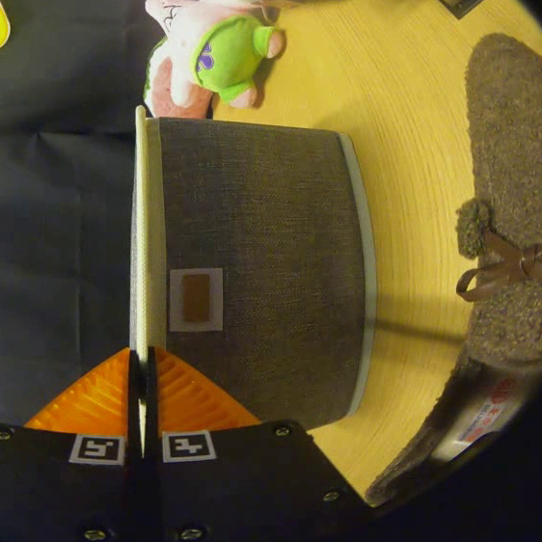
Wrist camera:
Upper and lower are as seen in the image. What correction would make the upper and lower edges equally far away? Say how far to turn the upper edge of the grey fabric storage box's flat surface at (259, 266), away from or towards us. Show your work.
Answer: Normal (right, down, forward): x=0.50, y=-0.04, z=-0.86
Result: turn it towards us by 3 degrees
